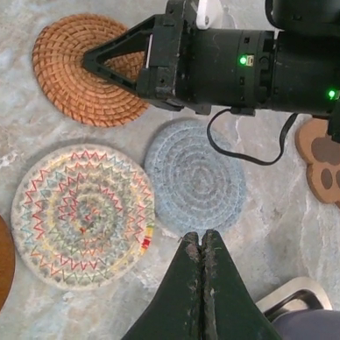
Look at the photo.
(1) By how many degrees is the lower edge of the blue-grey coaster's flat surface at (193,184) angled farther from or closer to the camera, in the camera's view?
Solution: 12 degrees closer to the camera
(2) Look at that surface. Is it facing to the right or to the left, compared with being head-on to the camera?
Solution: to the right
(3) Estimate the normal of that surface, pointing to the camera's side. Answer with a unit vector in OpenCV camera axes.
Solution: (0.42, -0.21, -0.88)
